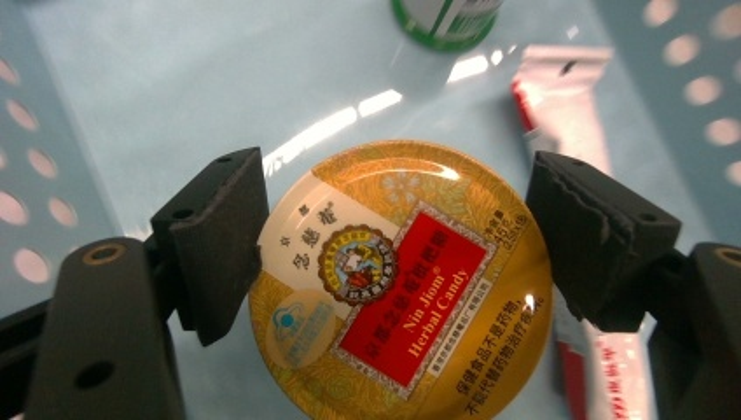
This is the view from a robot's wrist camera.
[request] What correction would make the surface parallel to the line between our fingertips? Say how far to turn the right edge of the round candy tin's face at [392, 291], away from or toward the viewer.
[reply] 0°
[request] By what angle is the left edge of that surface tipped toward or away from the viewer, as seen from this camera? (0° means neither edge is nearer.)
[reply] Toward by 3°
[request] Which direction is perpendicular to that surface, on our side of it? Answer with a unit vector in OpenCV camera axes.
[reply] [-0.01, -0.08, -1.00]
